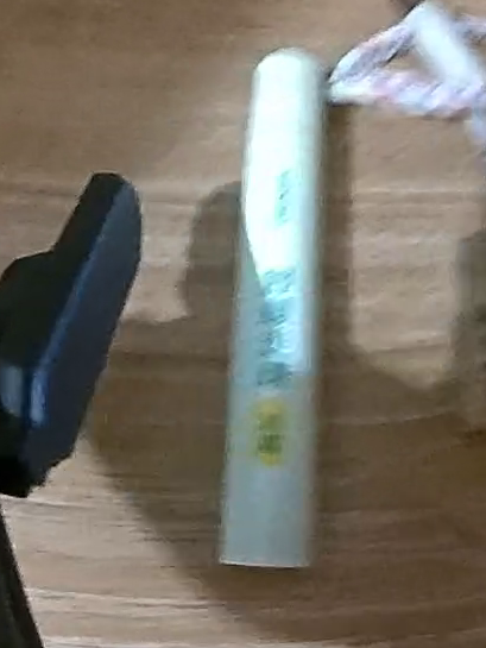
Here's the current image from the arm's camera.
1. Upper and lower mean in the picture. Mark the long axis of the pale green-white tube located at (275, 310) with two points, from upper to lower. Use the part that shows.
(289, 48) and (265, 567)
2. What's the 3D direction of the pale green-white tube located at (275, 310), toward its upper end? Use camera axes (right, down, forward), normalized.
(0.07, -0.97, 0.25)
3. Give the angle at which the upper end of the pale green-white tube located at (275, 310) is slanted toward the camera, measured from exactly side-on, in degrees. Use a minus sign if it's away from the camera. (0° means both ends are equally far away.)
-18
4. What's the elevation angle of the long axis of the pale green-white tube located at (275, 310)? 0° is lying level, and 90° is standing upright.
3°
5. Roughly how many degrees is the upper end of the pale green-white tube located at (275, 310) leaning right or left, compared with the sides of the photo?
Right by 3°
